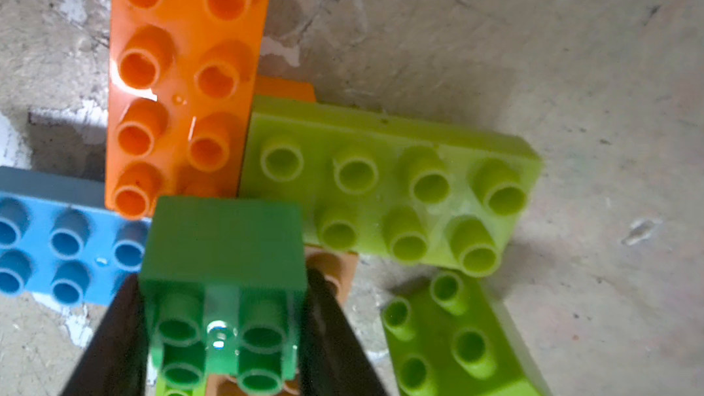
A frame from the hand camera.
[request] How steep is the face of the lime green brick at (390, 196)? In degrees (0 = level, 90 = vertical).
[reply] 6°
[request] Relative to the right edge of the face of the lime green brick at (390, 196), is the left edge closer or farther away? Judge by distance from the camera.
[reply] closer
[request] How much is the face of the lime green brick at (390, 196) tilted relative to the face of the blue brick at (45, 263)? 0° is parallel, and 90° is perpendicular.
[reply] 4°
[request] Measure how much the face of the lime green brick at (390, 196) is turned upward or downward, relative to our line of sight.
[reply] downward by 36°
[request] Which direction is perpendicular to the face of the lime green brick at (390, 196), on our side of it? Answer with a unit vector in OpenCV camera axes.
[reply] [0.22, 0.57, -0.79]
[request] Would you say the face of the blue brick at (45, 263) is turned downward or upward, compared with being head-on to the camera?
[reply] downward
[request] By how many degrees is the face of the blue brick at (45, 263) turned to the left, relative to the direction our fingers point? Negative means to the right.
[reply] 5
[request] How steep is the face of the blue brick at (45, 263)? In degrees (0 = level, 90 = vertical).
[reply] 3°
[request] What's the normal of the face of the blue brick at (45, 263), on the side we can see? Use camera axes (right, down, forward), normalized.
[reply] [0.16, 0.60, -0.78]
